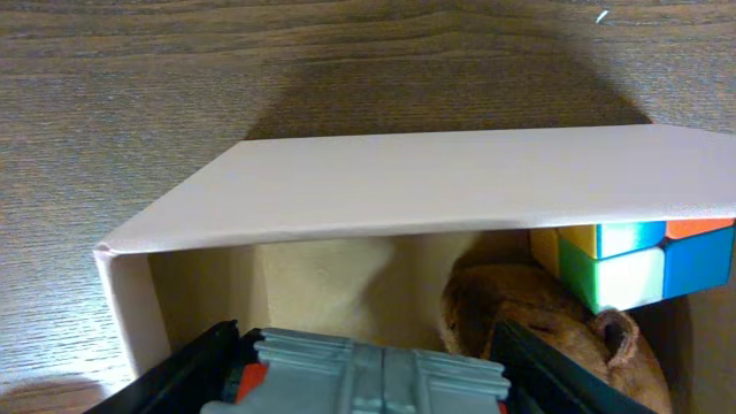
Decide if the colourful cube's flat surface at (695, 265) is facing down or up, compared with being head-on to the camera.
down
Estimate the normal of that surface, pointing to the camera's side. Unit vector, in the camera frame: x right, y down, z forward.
x=0.06, y=0.30, z=-0.95
